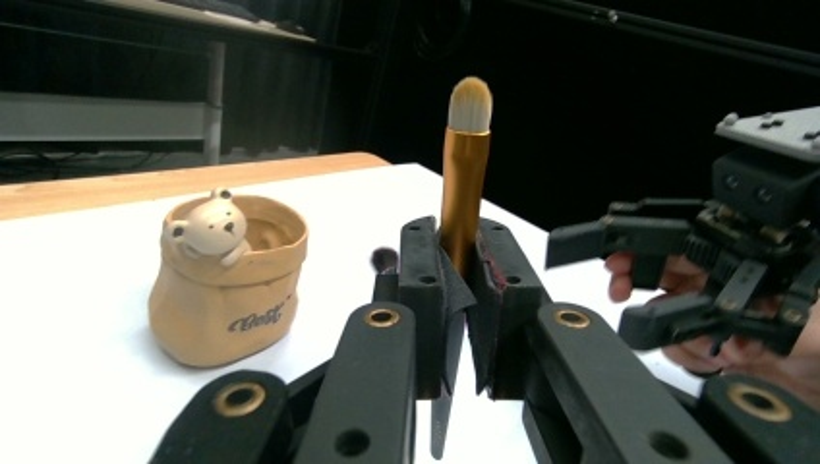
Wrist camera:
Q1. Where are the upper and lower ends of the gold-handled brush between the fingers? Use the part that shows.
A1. 473,76 and 454,274

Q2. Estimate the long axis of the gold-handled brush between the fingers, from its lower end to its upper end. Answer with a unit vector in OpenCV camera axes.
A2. x=0.05, y=-0.93, z=-0.36

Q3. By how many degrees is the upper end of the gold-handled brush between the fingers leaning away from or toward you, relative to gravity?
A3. away by 3°

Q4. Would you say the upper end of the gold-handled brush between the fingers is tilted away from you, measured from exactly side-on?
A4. no

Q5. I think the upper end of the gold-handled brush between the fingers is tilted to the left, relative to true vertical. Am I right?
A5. yes

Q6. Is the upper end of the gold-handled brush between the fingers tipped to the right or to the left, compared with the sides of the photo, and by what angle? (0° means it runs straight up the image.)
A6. right by 5°

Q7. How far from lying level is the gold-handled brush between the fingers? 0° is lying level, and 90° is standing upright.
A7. 76°

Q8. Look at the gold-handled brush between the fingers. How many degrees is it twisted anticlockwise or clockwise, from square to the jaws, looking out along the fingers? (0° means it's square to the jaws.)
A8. clockwise by 3°

